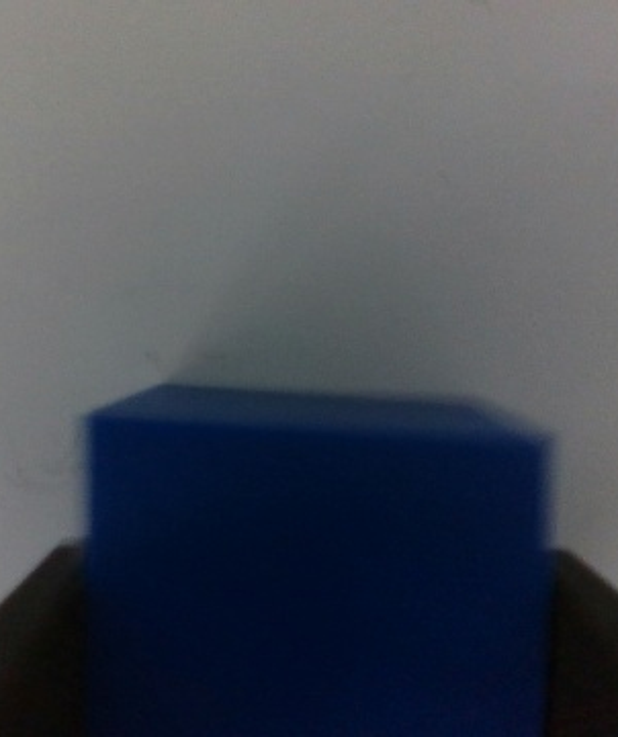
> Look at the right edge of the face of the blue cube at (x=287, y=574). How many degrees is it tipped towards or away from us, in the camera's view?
Towards by 2 deg
